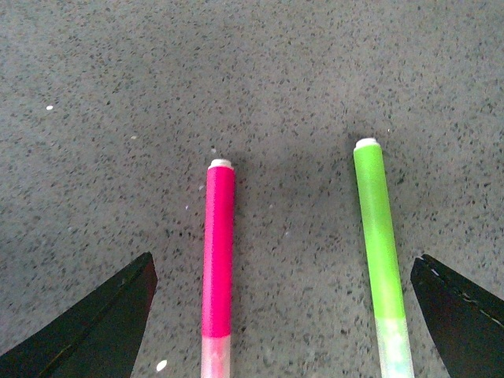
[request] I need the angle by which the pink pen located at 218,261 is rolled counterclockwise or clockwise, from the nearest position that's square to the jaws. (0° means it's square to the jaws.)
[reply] 0°
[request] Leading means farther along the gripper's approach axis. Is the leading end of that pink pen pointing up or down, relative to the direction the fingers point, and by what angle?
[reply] up by 46°
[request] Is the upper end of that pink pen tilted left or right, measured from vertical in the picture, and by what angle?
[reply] right by 2°
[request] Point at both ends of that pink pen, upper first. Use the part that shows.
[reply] 222,159 and 214,377
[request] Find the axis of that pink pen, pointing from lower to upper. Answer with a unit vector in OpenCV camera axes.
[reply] (0.01, -0.97, 0.25)
